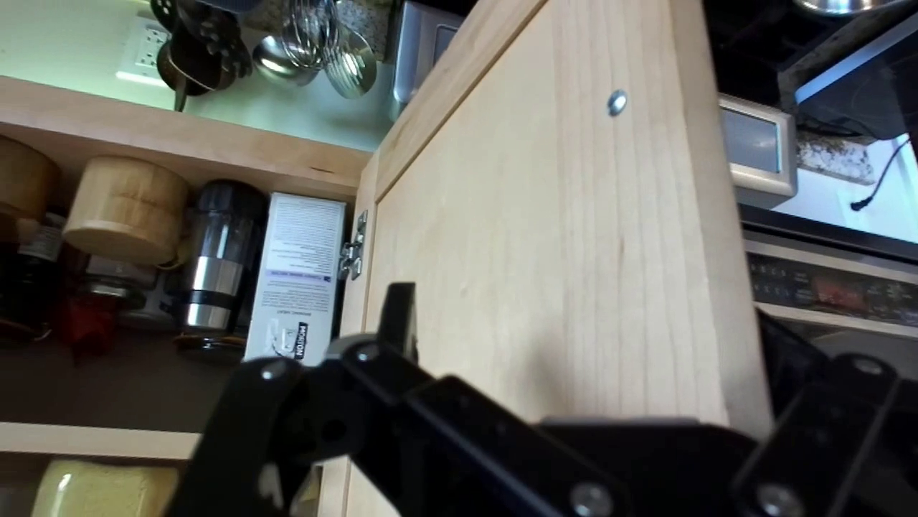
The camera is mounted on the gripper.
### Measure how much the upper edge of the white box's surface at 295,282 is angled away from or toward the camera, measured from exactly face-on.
15 deg away from the camera

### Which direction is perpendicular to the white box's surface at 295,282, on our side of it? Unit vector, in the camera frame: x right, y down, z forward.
[0.28, -0.30, -0.91]

